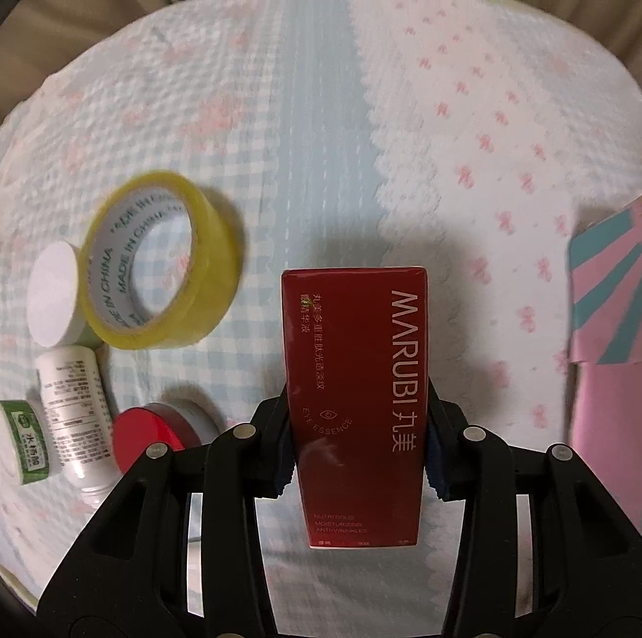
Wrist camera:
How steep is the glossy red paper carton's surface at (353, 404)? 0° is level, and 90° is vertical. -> 9°.
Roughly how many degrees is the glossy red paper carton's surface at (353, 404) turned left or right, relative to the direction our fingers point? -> Left by 1°.
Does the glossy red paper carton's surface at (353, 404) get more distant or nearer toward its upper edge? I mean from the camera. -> Nearer.
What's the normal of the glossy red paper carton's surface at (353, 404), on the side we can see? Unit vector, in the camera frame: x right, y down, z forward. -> x=-0.14, y=0.08, z=-0.99
